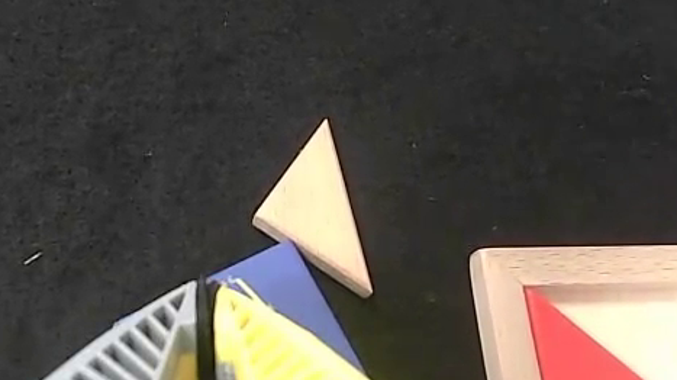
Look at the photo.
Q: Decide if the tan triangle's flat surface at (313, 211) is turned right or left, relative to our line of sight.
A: Right
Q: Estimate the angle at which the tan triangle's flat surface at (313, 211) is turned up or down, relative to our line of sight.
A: 21 degrees up
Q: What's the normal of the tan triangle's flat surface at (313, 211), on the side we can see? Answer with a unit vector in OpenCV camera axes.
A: (0.22, -0.38, -0.90)
